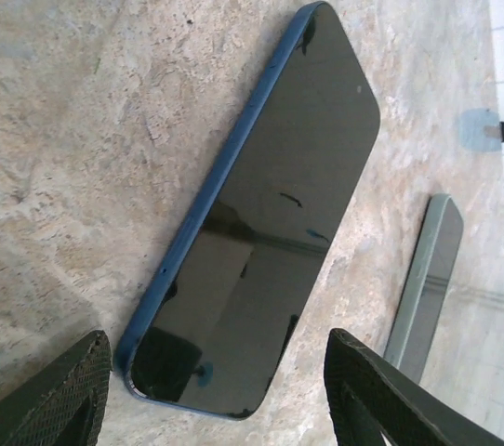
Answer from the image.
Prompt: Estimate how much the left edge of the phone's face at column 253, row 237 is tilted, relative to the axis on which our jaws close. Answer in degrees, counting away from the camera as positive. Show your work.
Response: Normal (right, down, forward): [0.74, 0.15, -0.66]
Line between the fingertips: [1.00, -0.01, 0.10]
Result: -42

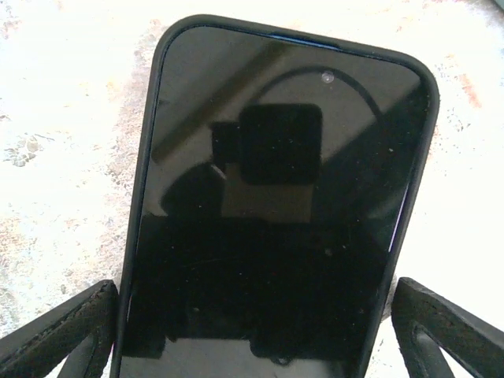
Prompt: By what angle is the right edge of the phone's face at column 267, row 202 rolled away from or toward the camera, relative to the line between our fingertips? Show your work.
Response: Normal (right, down, forward): [0.00, 0.15, -0.99]
Line between the fingertips: [1.00, -0.01, -0.01]
Result: 0°

